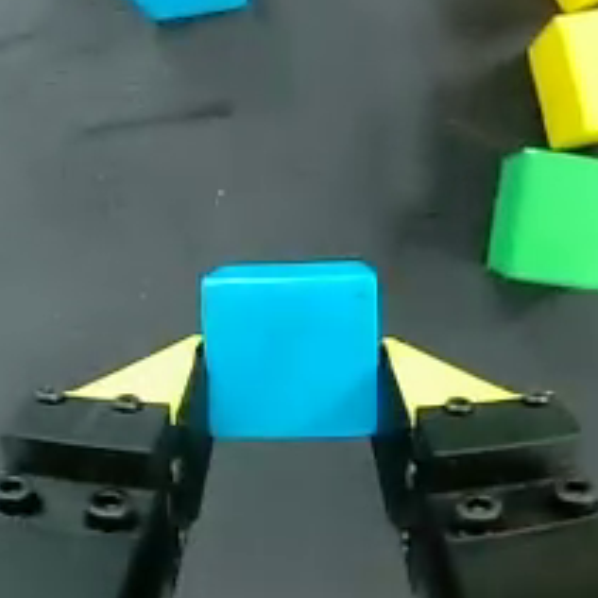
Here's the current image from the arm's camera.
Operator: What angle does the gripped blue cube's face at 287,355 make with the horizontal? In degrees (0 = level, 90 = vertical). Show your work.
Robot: Normal (right, down, forward): (-0.04, 0.08, -1.00)
Up: (-0.11, 0.10, -0.99)
Result: 4 degrees
